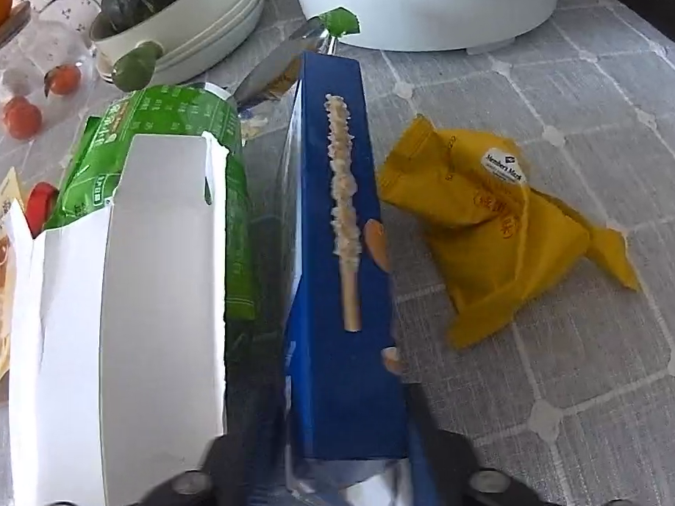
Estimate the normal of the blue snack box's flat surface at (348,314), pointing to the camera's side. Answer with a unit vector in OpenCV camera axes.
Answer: (0.20, -0.52, -0.83)
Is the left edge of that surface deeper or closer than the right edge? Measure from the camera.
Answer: Closer
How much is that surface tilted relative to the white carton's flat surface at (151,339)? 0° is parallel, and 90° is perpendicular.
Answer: 8°
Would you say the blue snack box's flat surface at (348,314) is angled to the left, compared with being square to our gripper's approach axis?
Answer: No
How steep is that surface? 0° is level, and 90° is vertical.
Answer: 25°
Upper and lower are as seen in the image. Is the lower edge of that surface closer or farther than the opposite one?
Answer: Closer
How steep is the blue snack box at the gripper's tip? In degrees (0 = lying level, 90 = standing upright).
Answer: 1°
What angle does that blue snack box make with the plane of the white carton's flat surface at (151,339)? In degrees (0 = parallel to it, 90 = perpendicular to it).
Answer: 8°
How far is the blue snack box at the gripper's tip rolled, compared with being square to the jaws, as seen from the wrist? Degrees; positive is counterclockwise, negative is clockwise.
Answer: 4
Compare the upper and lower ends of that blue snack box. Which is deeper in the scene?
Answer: Upper
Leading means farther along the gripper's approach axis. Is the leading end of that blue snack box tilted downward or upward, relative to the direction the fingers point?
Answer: Up
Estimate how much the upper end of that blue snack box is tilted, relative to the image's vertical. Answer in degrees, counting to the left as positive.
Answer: 3
